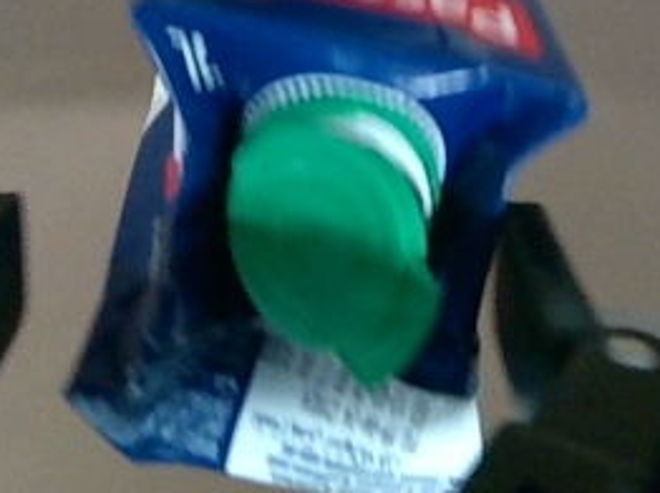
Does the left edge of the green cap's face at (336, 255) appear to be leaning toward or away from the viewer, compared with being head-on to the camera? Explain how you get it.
Normal (right, down, forward): (-0.13, 0.45, -0.88)
Result: away from the viewer
